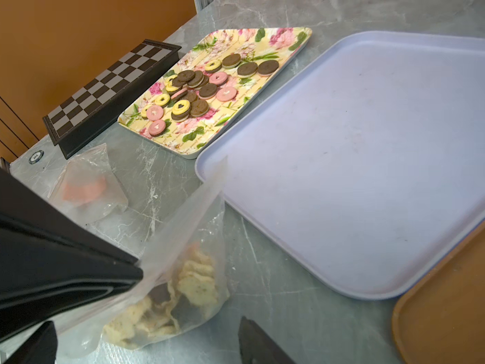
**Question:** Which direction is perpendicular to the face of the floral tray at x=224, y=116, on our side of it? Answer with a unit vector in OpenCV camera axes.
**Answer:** (-0.09, -0.63, -0.77)

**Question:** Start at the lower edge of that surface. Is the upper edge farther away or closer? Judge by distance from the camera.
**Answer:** Farther away

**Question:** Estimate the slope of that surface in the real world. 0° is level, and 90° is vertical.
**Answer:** 1 degree

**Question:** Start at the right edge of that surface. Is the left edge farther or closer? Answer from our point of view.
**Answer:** Farther

